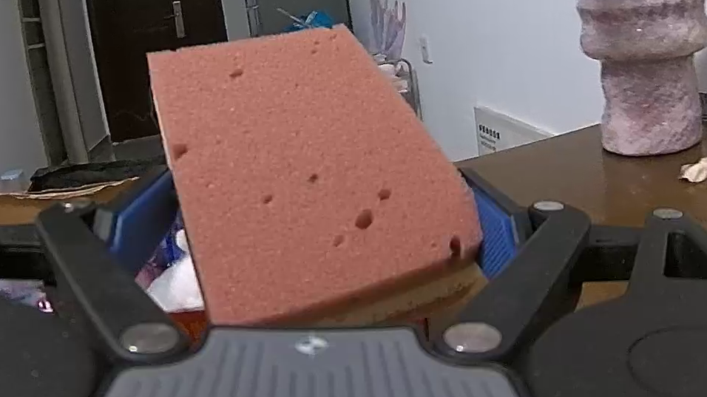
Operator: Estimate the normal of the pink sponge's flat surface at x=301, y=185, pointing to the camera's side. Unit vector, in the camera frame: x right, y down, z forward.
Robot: [0.09, -0.64, -0.77]
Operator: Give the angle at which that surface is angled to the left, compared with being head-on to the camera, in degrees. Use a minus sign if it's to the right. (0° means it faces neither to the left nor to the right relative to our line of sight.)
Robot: -2
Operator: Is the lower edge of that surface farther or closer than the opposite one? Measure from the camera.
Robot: Closer
